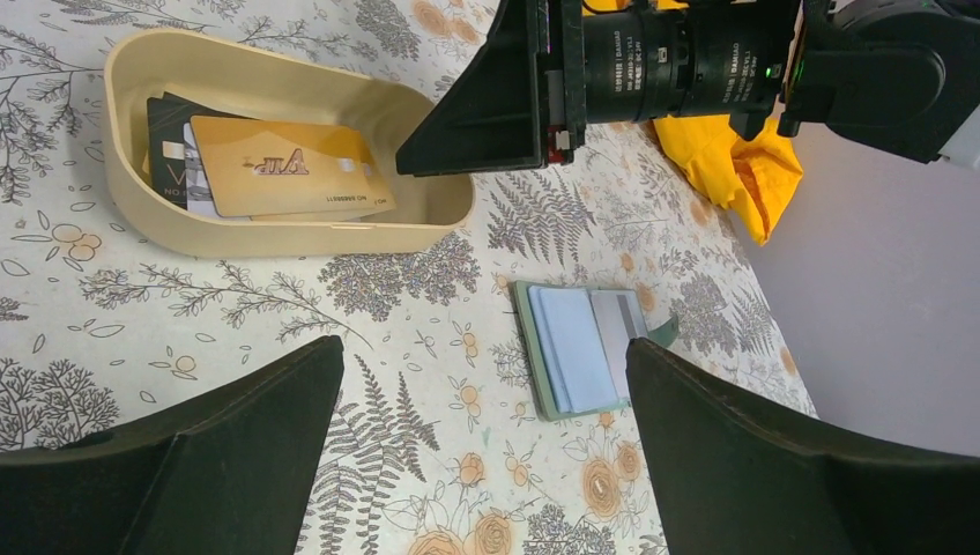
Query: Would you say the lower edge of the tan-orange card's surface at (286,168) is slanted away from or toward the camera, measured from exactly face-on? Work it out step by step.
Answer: Normal (right, down, forward): (0.63, -0.37, -0.68)
Result: toward the camera
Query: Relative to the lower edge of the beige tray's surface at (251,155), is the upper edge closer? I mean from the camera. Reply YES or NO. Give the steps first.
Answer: Normal (right, down, forward): (0.61, -0.38, -0.69)
Result: NO
